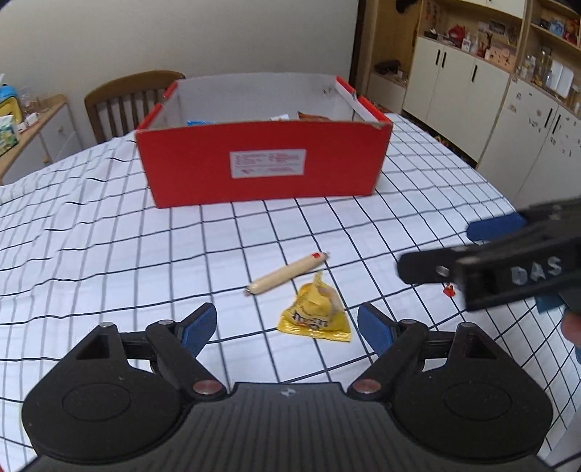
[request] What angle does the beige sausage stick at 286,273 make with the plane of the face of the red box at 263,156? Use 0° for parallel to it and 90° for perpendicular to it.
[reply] 23°
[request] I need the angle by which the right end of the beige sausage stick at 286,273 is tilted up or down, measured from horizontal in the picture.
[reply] 25° up
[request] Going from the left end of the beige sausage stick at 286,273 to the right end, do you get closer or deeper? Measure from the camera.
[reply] deeper
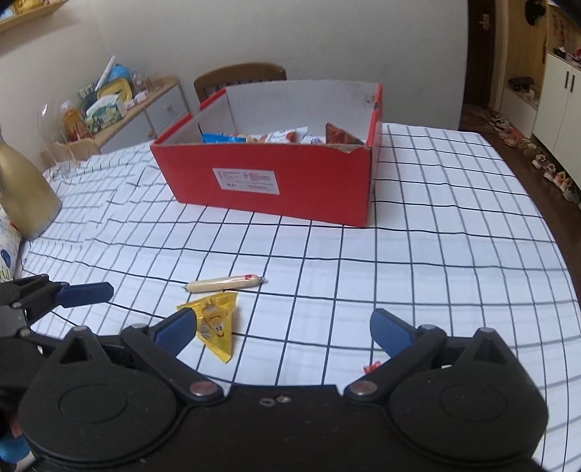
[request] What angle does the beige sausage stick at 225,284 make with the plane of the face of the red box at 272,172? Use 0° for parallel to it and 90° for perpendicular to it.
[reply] 22°
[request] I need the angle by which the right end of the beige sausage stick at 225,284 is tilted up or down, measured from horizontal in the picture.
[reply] 6° up
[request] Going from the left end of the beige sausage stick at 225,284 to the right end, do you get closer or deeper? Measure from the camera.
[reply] closer
